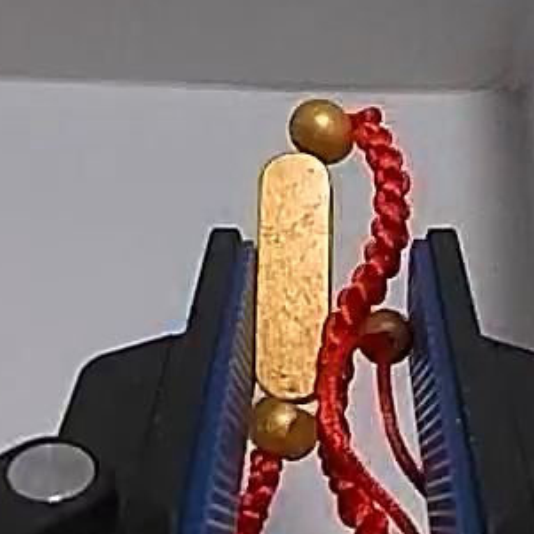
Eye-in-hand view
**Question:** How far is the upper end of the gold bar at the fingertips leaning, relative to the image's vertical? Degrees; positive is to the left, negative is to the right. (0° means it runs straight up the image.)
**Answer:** -5

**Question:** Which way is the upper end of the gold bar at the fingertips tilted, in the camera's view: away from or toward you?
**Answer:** Away from me.

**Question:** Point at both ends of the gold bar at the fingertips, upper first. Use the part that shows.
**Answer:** (302,153) and (282,401)

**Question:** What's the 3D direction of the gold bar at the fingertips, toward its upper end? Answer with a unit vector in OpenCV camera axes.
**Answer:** [0.09, -0.94, 0.34]

